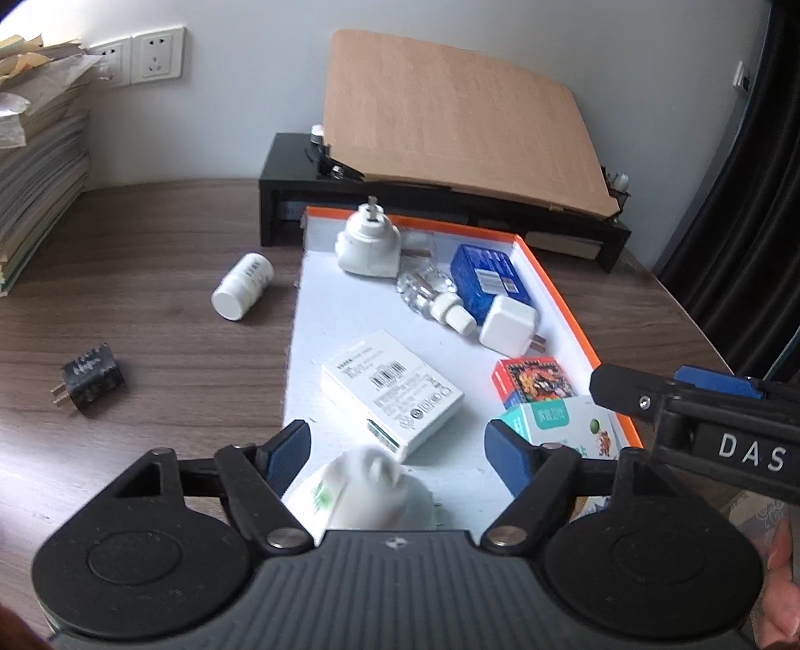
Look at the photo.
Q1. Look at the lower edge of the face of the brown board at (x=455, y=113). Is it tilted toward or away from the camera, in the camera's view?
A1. toward the camera

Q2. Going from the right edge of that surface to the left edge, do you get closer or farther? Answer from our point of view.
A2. closer

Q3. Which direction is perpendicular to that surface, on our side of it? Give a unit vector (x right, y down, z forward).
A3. (0.27, -0.20, -0.94)

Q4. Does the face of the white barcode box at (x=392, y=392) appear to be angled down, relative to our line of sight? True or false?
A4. false

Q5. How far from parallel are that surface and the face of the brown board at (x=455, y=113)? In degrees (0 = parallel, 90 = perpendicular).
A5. 35 degrees

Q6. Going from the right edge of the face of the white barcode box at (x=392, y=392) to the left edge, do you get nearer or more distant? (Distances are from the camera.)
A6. nearer

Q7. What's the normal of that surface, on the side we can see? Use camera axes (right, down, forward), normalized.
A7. (0.17, -0.72, -0.67)

